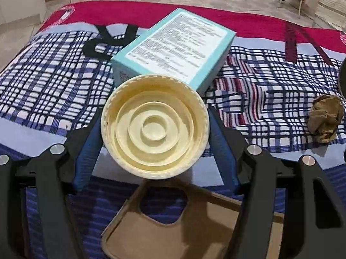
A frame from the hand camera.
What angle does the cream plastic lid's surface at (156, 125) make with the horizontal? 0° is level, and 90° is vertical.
14 deg

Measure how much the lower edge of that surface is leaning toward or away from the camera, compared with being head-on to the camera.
16 deg toward

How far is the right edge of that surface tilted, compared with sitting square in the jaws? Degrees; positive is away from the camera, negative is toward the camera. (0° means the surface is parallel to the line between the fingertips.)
-5

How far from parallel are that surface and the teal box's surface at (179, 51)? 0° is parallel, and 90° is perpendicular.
13 deg

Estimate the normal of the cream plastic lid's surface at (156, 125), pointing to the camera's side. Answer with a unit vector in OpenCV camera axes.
(0.02, -0.26, -0.97)

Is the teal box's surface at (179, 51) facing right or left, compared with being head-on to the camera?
right

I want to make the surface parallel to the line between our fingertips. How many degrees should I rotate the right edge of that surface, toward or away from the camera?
turn it 2 deg toward the camera

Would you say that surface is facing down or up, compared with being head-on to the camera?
up

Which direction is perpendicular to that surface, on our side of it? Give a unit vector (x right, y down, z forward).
(0.13, -0.43, -0.89)

